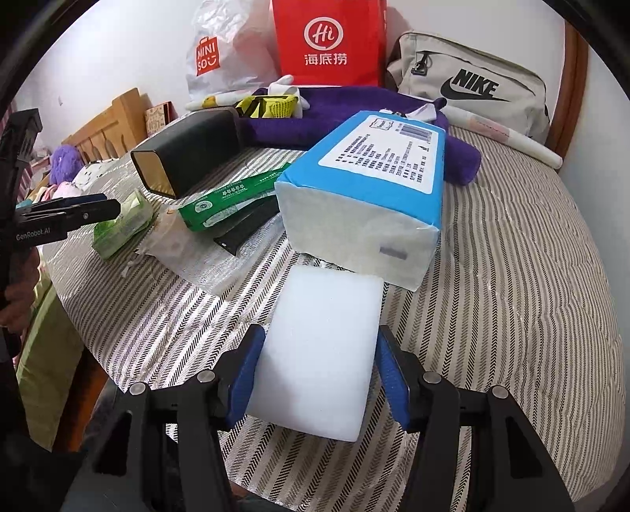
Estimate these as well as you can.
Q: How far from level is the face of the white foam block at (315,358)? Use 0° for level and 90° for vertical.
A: 9°
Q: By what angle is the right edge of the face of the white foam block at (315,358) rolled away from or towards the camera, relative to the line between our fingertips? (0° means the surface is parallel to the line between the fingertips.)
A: 11° towards
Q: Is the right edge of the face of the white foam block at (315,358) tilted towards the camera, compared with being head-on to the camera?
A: yep
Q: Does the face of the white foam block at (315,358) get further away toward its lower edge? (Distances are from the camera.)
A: nope
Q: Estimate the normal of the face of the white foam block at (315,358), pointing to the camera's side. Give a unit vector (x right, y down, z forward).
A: x=-0.20, y=-0.58, z=-0.79
